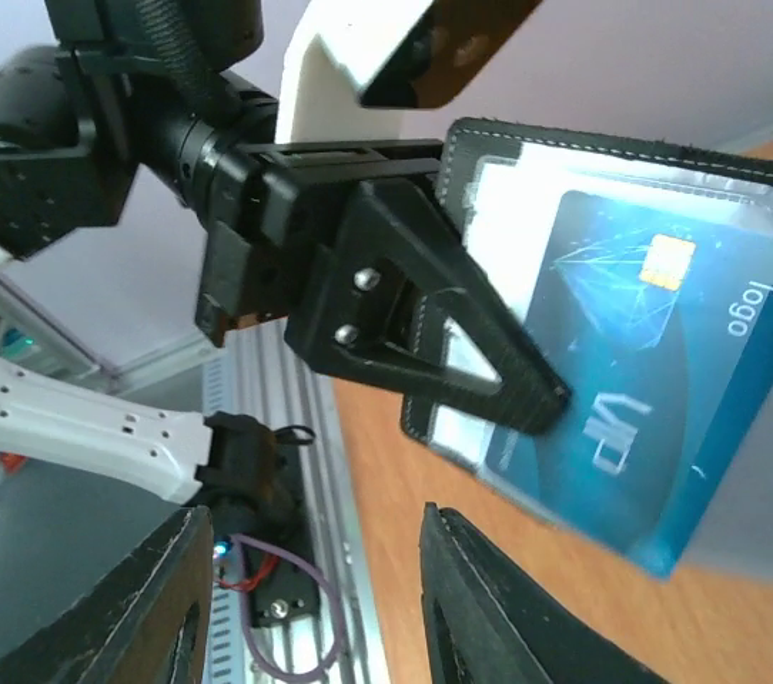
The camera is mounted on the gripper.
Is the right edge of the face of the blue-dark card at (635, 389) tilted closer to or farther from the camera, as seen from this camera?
Closer to the camera.

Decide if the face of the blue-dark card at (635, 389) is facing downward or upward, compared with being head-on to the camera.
Downward.

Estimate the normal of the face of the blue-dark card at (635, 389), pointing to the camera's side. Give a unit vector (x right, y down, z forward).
(-0.66, 0.17, -0.73)

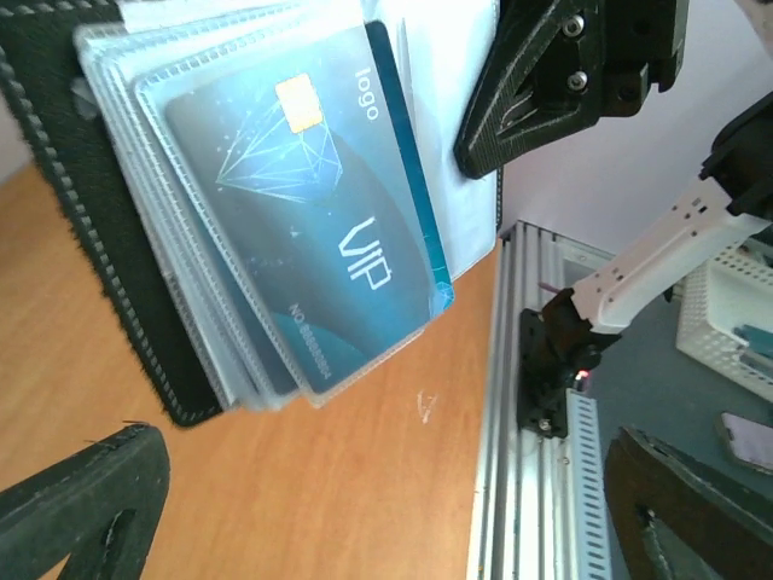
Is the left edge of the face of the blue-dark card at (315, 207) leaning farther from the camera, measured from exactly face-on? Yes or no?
No.

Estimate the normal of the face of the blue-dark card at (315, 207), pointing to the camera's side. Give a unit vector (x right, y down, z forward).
(0.62, 0.27, -0.73)

